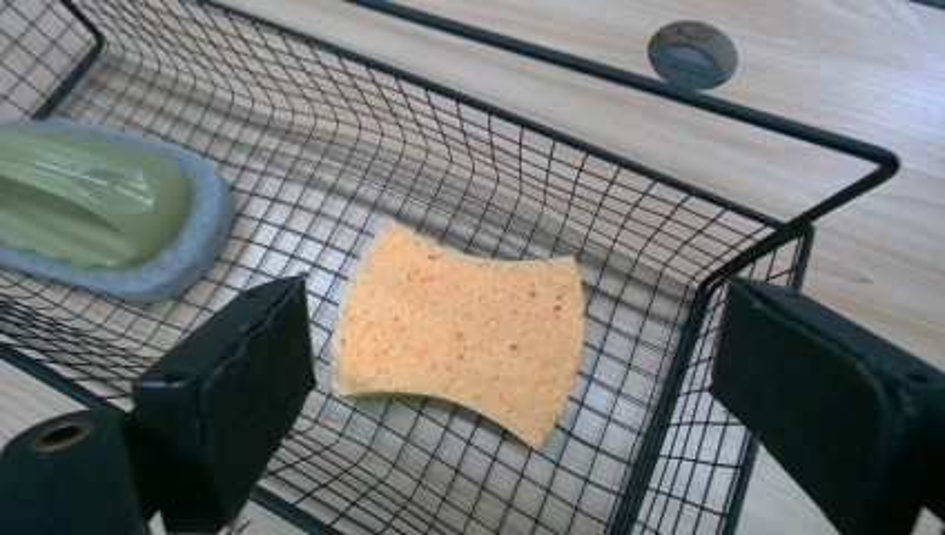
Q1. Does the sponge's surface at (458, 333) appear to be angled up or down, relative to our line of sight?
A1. up

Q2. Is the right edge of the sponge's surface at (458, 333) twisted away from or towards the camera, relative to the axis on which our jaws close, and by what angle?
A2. 3 deg towards the camera

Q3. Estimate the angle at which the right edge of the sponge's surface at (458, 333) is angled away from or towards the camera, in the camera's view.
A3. 4 deg towards the camera

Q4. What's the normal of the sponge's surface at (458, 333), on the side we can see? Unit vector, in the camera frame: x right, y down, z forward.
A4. x=-0.05, y=-0.33, z=-0.94

